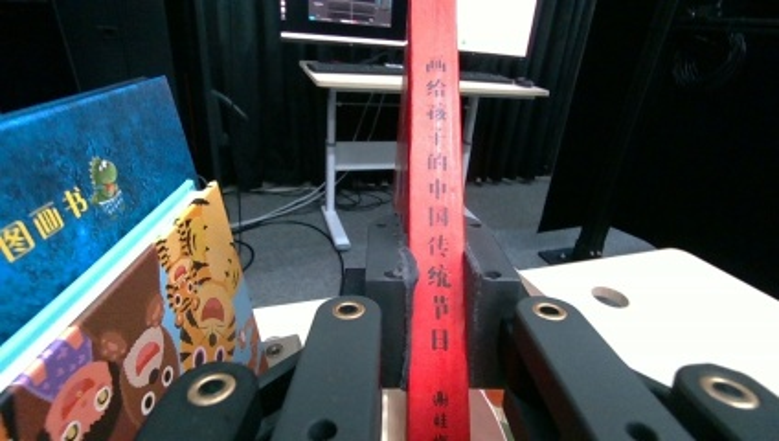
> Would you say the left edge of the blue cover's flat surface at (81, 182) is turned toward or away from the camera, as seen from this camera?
toward
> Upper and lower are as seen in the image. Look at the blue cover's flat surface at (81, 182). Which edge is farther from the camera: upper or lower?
upper
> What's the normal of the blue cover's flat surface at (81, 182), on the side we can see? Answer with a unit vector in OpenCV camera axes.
(1.00, -0.07, 0.00)
